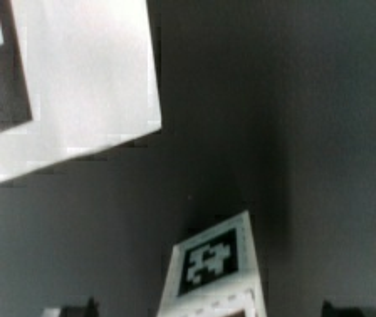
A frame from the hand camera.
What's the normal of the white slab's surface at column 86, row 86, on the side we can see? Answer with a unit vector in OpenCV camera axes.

x=-0.10, y=0.23, z=-0.97

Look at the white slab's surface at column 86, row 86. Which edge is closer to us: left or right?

the right edge

